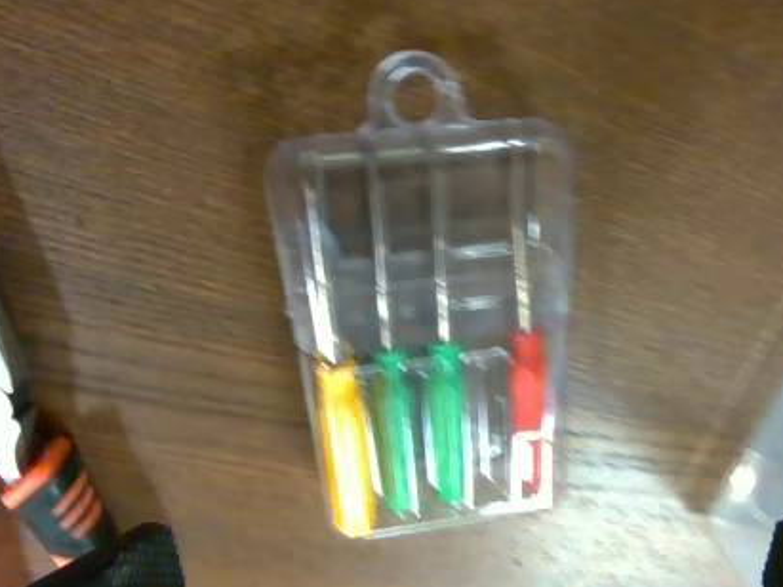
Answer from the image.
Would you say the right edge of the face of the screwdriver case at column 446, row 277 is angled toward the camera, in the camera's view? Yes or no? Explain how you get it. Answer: Normal (right, down, forward): (0.08, 0.32, -0.94)
Result: no
